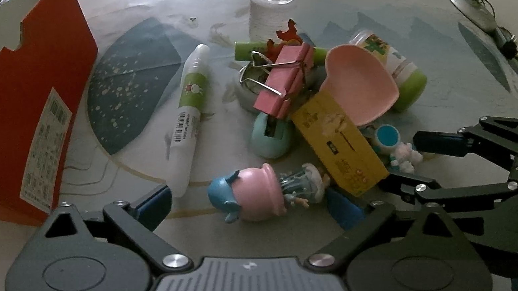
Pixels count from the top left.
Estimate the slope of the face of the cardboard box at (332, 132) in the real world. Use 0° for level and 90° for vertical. 23°.
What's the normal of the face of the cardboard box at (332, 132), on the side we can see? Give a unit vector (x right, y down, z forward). [-0.19, -0.17, -0.97]
